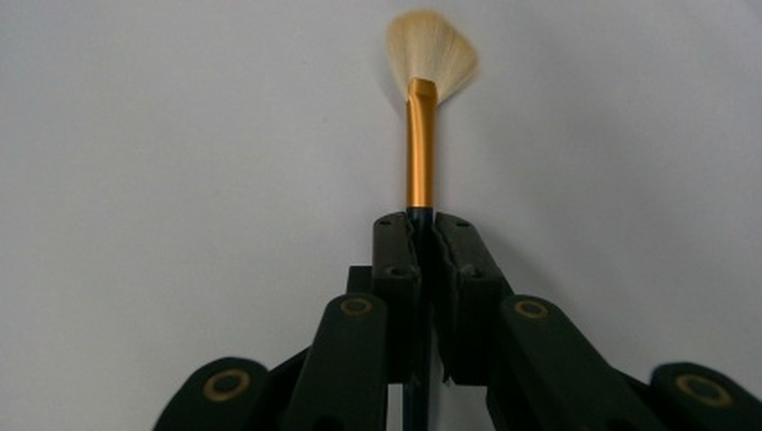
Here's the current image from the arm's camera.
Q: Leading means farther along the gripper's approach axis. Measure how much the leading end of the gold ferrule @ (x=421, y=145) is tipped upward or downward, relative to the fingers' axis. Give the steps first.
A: Ends: upper (x=422, y=79); lower (x=420, y=207)
Axis, lower to upper (right, down, forward): [0.02, -1.00, 0.03]
Fingers: [-0.01, -0.31, 0.95]
Result: Up by 70°
